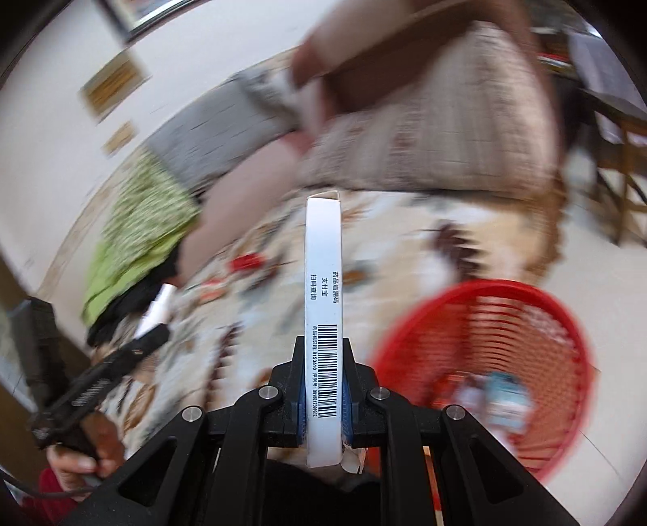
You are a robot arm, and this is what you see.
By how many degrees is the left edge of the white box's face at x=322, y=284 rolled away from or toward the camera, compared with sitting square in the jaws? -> 6° toward the camera
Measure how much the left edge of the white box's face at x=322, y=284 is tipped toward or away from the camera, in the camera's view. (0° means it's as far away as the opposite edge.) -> 7° toward the camera
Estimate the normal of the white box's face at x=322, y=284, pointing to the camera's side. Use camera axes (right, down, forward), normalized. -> (0.13, -0.19, -0.97)
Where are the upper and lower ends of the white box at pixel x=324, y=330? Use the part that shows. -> x=322, y=192 and x=325, y=467
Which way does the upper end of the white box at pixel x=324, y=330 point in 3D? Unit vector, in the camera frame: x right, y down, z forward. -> (-0.01, -0.97, 0.22)
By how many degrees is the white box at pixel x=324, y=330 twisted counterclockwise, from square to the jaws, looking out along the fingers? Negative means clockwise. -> 1
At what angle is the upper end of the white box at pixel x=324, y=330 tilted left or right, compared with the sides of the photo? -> 1° left
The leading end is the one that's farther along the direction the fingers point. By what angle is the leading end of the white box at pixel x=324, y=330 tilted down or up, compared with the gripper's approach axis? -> 66° up
